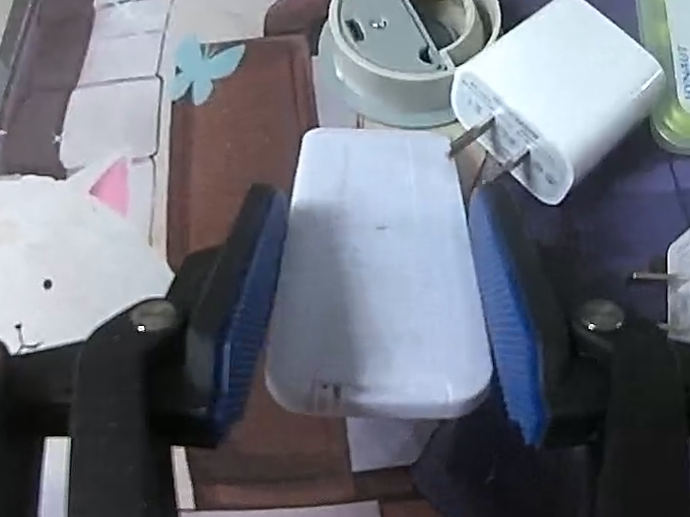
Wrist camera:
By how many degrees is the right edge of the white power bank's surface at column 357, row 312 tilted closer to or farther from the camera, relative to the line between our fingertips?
0 degrees.
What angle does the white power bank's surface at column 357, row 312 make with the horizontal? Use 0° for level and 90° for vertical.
15 degrees.
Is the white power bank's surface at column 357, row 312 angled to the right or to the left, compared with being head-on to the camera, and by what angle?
1 degree left.
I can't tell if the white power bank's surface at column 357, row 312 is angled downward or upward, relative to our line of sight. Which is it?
Up.
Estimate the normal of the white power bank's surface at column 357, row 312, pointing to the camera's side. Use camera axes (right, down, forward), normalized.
[-0.03, -0.54, -0.84]
